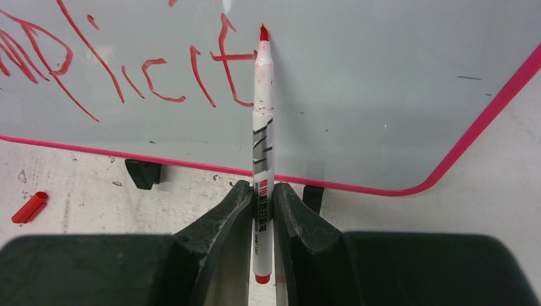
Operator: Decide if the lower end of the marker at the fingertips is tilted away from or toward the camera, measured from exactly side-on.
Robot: Away from the camera
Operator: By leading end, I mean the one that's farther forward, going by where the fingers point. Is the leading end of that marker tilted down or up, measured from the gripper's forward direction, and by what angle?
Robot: 55° up
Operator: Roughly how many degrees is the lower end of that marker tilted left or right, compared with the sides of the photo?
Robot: 0°
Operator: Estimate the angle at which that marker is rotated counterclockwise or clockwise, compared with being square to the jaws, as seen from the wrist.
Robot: 0°
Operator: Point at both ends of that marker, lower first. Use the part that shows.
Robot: (263, 283) and (263, 24)
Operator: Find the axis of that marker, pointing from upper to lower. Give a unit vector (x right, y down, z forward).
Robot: (-0.01, 0.96, 0.26)
